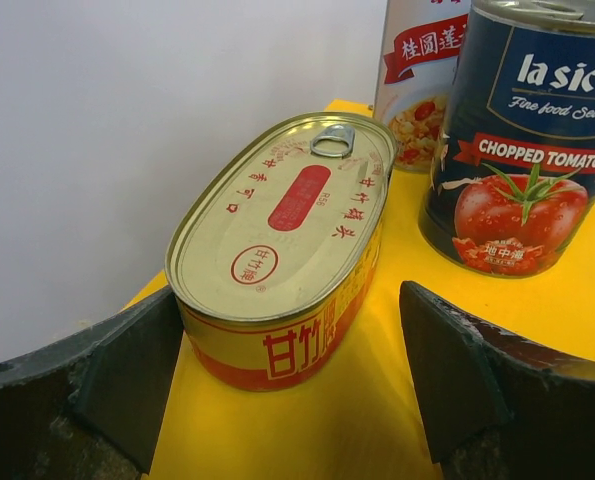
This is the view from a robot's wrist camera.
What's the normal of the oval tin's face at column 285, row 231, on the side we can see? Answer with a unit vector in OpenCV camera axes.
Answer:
(-0.05, -0.75, -0.66)
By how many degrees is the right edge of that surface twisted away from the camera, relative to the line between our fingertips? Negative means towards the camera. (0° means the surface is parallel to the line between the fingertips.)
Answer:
-3
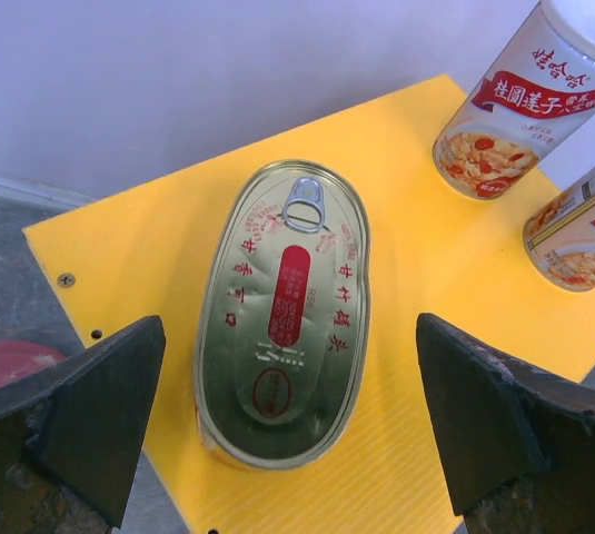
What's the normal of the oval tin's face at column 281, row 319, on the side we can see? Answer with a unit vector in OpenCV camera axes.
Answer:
(0.24, -0.46, -0.85)
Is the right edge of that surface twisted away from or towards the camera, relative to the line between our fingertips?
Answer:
Away from the camera.
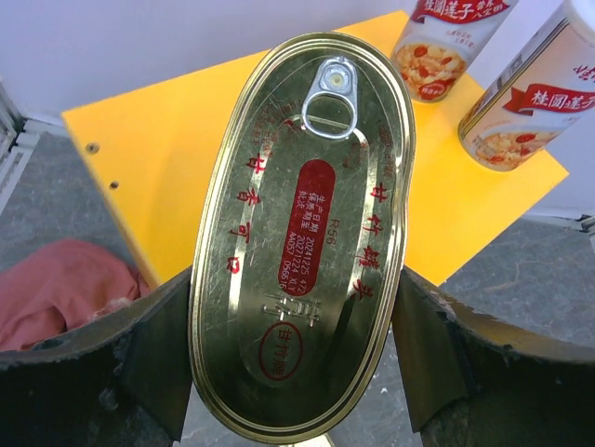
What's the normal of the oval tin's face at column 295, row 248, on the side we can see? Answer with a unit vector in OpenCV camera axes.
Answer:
(0.15, -0.12, -0.98)
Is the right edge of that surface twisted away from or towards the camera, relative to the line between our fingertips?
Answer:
Away from the camera.
